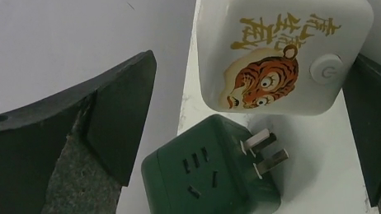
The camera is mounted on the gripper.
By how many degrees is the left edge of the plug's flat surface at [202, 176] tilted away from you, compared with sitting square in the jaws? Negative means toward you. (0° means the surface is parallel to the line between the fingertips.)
21
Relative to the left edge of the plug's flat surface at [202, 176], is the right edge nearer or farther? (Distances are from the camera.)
nearer
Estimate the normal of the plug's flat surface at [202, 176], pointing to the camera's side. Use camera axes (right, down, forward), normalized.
x=-0.51, y=-0.23, z=-0.83
